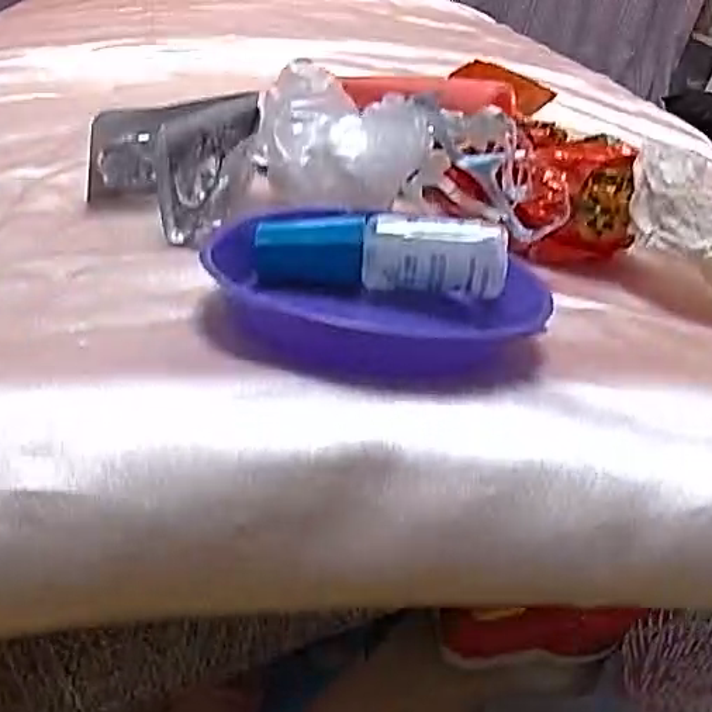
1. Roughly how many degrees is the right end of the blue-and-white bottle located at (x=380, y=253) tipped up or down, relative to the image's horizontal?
3° down
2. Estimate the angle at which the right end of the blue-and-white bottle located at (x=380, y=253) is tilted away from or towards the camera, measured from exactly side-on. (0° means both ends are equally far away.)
3° towards
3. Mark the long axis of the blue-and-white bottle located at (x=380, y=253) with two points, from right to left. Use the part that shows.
(x=508, y=265) and (x=252, y=251)
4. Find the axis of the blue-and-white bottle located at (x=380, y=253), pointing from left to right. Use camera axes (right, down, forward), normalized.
[1.00, 0.06, -0.07]
